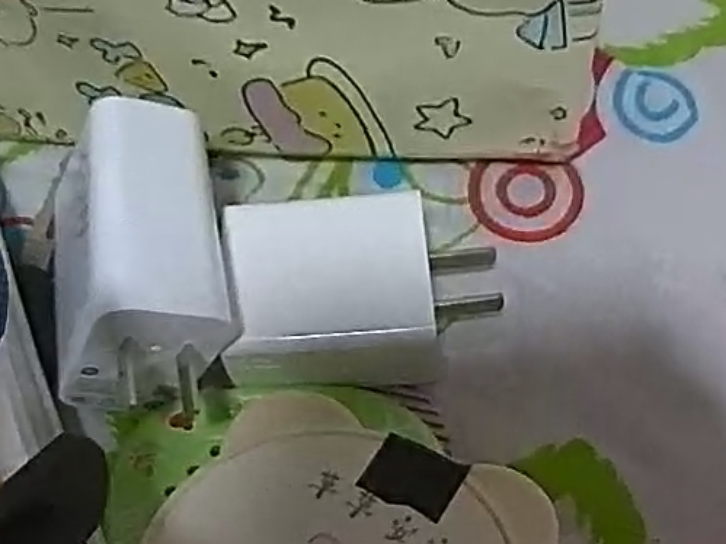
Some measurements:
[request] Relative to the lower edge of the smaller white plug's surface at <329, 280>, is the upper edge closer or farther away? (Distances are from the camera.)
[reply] farther away
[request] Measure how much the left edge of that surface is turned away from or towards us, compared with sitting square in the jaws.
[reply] away by 2°
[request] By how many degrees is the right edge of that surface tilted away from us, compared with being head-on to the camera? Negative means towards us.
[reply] -4
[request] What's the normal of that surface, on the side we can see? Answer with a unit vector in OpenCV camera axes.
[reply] [-0.04, -0.48, -0.87]
